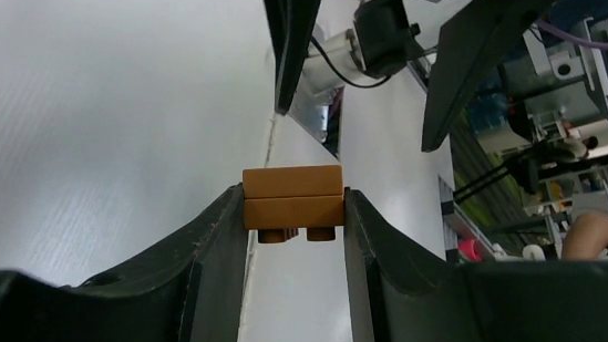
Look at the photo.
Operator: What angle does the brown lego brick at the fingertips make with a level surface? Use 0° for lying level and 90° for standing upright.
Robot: 57°
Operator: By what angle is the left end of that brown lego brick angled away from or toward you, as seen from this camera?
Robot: Away by 4°
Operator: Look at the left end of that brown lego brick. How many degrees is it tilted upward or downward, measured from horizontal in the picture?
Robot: Down by 4°
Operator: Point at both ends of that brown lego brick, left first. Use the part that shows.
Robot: (243, 185) and (342, 178)
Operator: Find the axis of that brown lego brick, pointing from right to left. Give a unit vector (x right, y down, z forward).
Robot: [-1.00, 0.07, 0.05]
